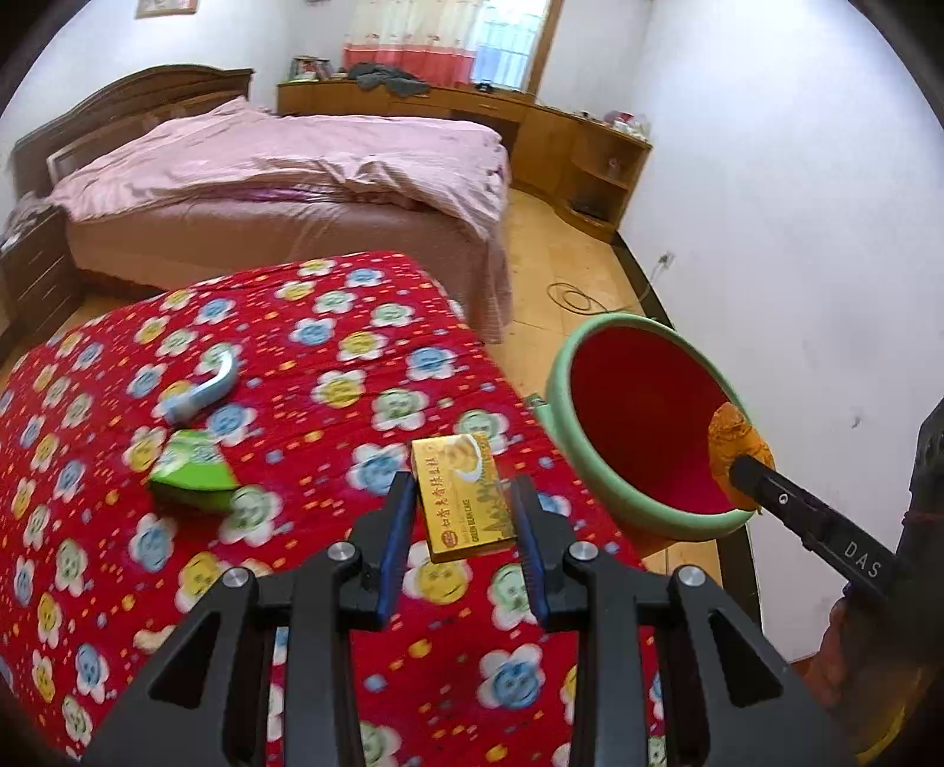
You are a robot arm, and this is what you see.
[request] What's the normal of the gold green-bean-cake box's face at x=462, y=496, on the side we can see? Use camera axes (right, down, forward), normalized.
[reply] x=0.12, y=-0.61, z=-0.78
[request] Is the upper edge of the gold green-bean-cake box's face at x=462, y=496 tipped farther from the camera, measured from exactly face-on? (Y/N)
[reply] Y
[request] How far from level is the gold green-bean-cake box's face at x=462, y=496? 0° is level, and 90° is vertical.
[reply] 8 degrees
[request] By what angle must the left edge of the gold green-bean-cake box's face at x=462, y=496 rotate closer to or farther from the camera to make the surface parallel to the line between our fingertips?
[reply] Turn it farther from the camera by 5 degrees
